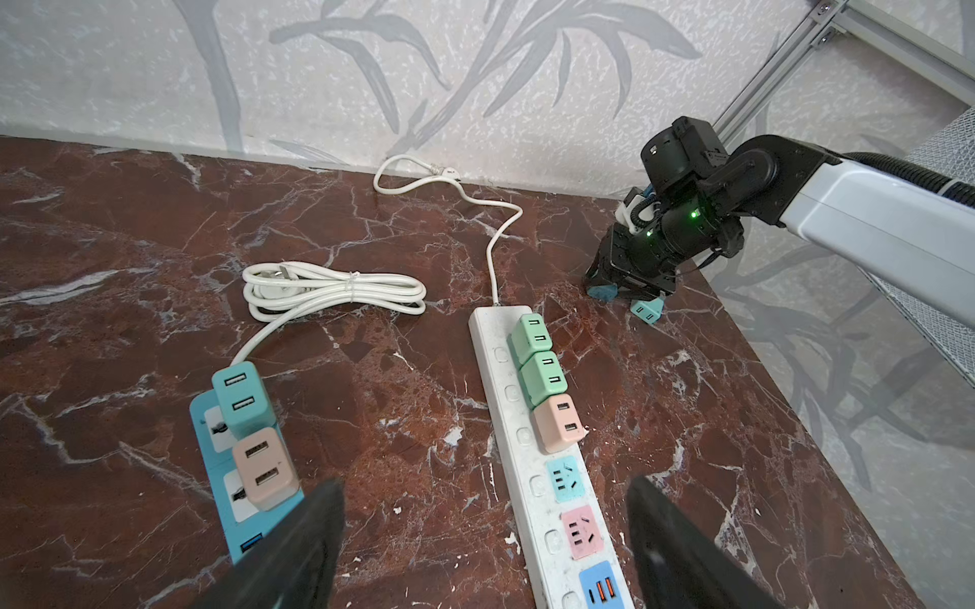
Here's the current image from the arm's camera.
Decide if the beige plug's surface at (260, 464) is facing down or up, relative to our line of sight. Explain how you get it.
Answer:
Normal (right, down, forward): (0.29, -0.53, -0.80)
Result: Up
